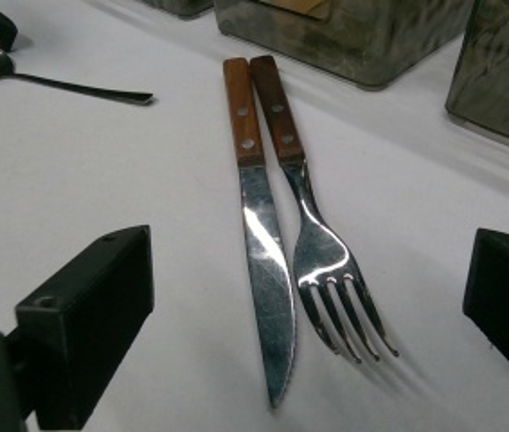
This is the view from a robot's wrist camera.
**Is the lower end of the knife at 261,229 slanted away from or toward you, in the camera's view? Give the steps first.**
Ends: lower 289,405; upper 234,59
Axis, upper to lower (right, down, forward): (0.12, 0.77, -0.63)
Result: toward me

